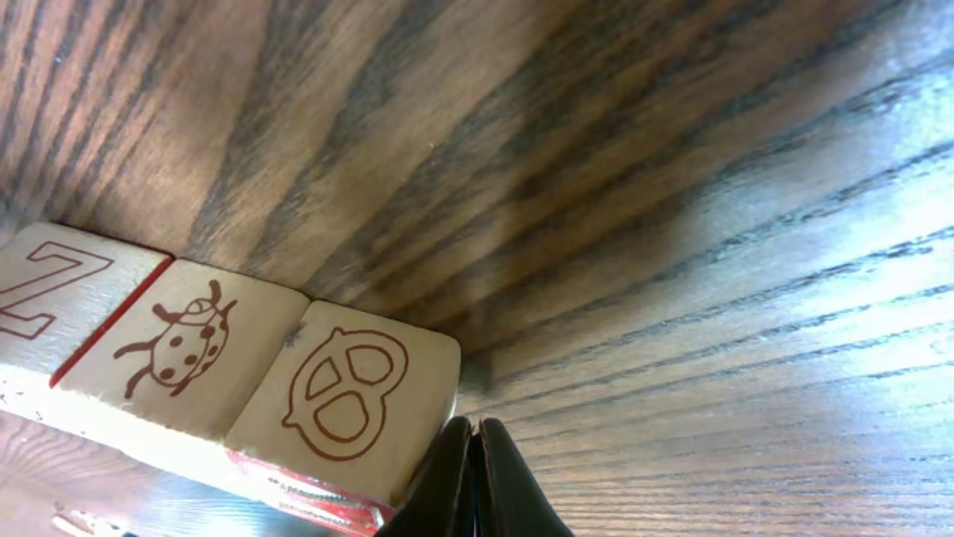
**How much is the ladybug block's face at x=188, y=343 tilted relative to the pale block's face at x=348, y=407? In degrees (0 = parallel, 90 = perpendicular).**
1°

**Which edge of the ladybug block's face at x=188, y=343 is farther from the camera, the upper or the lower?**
The upper edge

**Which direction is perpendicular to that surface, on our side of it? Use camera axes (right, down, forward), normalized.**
x=0.09, y=-0.54, z=-0.84

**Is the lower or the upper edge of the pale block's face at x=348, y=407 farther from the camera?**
The upper edge

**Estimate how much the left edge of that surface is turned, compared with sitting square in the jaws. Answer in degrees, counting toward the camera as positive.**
4

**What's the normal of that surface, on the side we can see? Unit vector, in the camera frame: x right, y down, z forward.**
x=0.07, y=-0.54, z=-0.84

